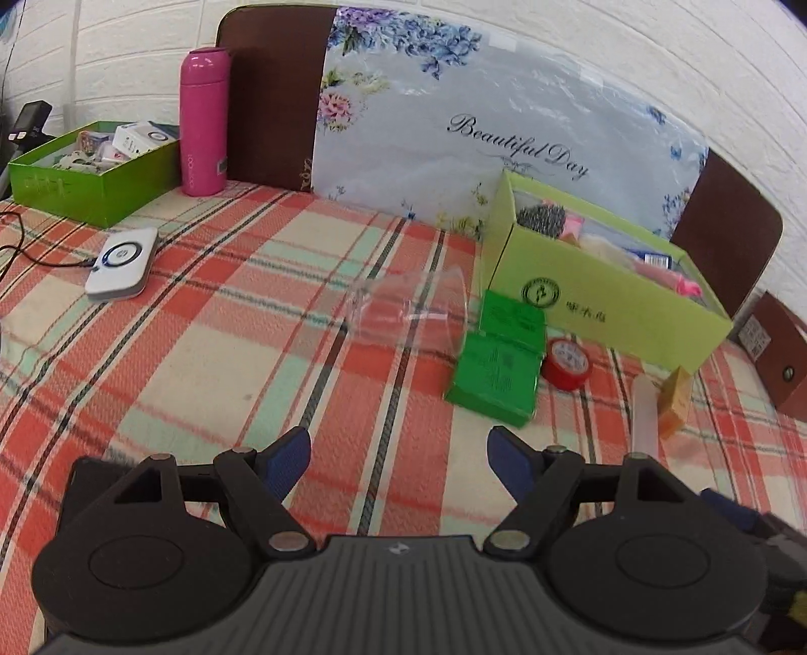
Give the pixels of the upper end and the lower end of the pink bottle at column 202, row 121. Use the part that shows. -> column 207, row 47 and column 202, row 196
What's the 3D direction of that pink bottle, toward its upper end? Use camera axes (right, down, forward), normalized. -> x=0.23, y=-0.72, z=-0.66
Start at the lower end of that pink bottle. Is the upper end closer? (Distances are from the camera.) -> yep
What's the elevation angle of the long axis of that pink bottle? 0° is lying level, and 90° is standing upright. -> 89 degrees
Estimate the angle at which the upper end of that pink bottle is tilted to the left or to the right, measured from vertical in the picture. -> right by 2 degrees
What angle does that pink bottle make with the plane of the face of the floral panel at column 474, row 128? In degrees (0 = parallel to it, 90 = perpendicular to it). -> 2 degrees
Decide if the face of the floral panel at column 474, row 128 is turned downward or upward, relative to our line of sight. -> down
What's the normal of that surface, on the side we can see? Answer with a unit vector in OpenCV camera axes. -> x=-0.16, y=0.62, z=-0.77
